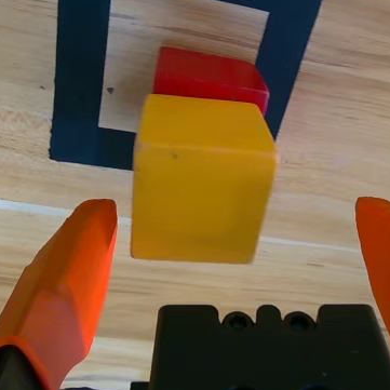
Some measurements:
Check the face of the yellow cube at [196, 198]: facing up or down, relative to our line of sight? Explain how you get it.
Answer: Normal (right, down, forward): x=0.00, y=0.53, z=-0.85
Result: down
